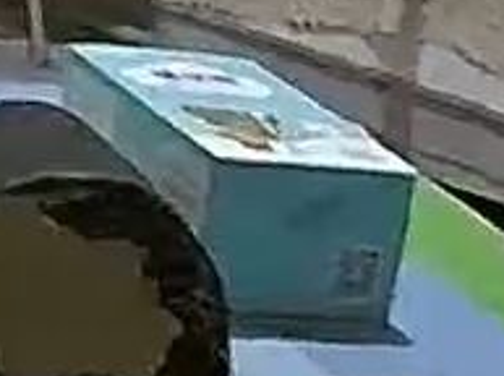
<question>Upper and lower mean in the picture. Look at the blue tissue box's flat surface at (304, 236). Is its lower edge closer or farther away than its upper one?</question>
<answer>farther away</answer>
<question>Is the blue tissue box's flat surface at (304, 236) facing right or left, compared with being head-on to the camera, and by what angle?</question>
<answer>right by 31 degrees</answer>
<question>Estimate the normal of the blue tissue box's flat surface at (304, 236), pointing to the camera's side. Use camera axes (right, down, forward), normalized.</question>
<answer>x=0.46, y=0.28, z=-0.84</answer>
